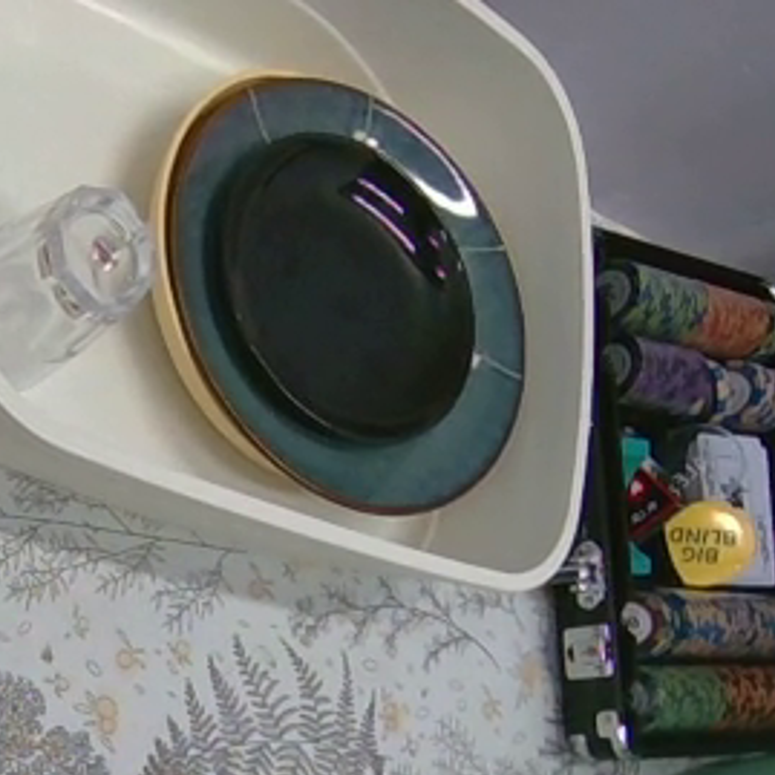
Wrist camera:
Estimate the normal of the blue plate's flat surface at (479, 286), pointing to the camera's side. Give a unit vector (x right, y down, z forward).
x=0.68, y=-0.30, z=-0.67

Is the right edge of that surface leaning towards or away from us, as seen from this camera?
Away from us.

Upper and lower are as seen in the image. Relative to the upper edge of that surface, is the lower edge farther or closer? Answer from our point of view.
Closer.

